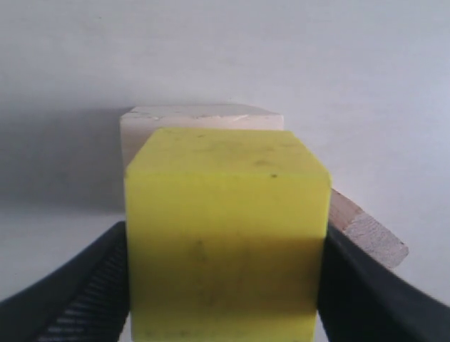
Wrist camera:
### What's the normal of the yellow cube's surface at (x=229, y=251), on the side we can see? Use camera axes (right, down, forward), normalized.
(0.07, 0.28, -0.96)

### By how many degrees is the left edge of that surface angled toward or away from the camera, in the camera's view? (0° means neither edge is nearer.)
Toward the camera by 5 deg.

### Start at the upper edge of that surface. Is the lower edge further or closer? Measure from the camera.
Further.

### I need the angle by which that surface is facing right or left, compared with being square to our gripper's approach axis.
Right by 4 deg.

